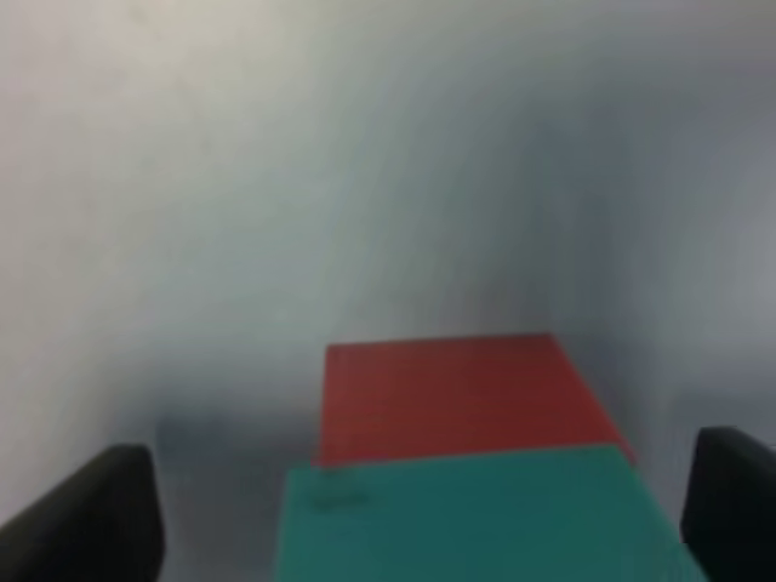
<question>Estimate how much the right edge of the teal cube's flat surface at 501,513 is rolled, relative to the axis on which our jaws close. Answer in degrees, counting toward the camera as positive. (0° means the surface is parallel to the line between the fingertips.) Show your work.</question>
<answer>Normal (right, down, forward): (0.01, -0.93, -0.36)
Line between the fingertips: (1.00, 0.01, 0.03)
Result: 1</answer>
